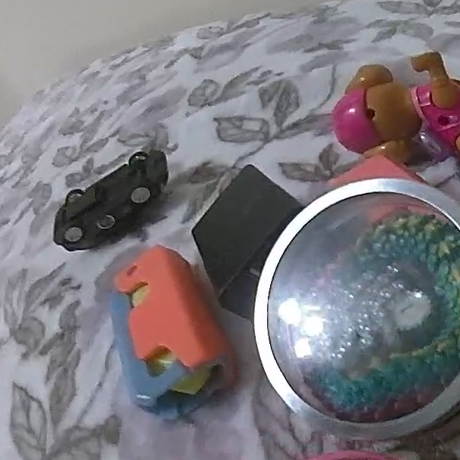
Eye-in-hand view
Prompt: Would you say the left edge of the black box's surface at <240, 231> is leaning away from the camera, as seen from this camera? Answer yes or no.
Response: Yes.

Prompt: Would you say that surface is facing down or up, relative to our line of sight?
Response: Up.

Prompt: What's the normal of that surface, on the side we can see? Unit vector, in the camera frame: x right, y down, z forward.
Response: [-0.69, -0.53, -0.50]

